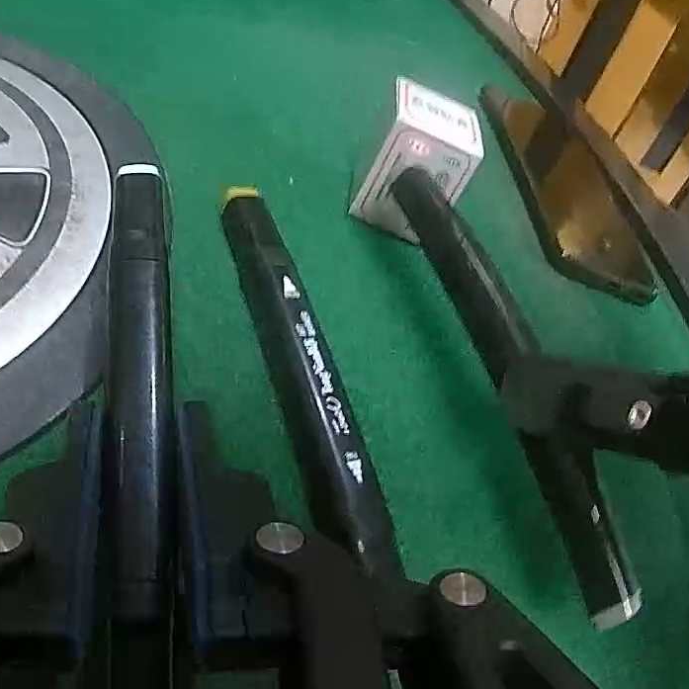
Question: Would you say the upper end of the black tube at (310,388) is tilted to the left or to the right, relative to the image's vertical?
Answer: left

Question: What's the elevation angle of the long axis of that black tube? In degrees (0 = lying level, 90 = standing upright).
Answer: 4°

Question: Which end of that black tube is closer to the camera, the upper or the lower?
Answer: lower

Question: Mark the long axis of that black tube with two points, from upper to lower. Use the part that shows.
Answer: (232,192) and (377,586)

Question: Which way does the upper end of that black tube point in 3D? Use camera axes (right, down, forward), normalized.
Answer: [-0.35, -0.78, 0.51]

